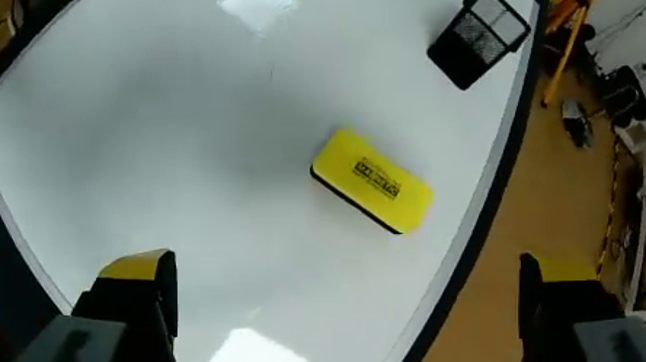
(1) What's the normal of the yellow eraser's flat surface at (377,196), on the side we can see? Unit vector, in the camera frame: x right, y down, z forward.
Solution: [0.17, -0.24, -0.96]
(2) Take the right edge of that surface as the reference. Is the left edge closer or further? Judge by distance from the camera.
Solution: Closer
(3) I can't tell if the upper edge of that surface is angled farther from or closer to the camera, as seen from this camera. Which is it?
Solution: Farther from the camera
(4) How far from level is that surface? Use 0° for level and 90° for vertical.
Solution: 2 degrees
